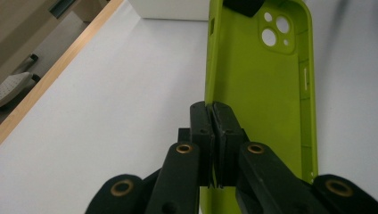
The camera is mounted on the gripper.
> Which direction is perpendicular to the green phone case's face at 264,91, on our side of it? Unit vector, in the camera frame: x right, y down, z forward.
(0.13, -0.14, -0.98)
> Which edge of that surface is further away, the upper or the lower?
Upper.
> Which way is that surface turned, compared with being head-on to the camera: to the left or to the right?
Right.
